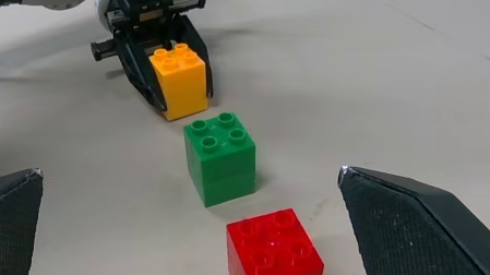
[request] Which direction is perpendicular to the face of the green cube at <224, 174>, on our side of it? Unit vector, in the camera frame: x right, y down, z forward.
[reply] x=0.39, y=0.60, z=-0.70
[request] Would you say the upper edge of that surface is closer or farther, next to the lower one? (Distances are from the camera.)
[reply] closer
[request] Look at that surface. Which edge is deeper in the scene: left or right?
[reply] right
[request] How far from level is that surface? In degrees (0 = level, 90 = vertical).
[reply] 90 degrees
